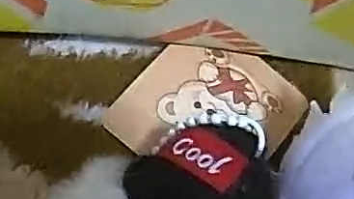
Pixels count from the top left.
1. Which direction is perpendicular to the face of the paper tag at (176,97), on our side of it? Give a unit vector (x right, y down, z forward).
x=0.22, y=-0.39, z=-0.89
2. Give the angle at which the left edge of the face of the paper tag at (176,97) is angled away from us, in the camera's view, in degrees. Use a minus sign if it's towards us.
-13
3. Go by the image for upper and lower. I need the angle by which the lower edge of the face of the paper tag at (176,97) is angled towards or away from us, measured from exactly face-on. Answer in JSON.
{"direction": "towards", "degrees": 24}
